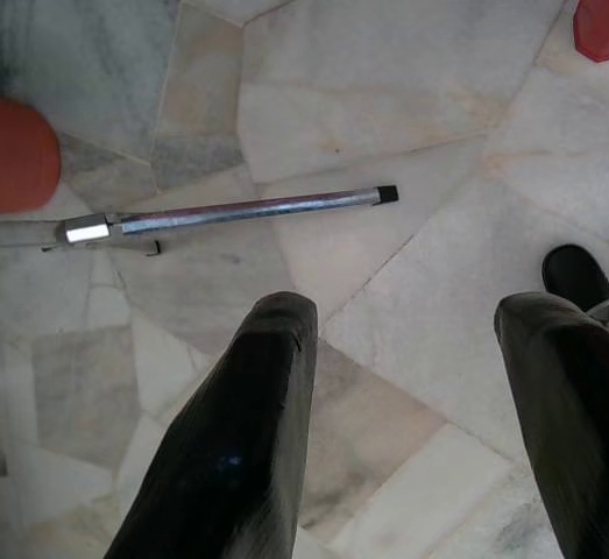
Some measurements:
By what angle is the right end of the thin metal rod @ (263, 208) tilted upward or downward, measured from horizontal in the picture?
up by 7°
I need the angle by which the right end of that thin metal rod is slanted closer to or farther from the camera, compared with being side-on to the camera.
farther by 27°
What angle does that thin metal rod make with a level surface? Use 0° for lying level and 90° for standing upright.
52°
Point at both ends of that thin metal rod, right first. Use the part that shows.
(397, 192) and (113, 227)
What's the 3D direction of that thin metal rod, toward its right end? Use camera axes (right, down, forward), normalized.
x=0.86, y=-0.20, z=0.48
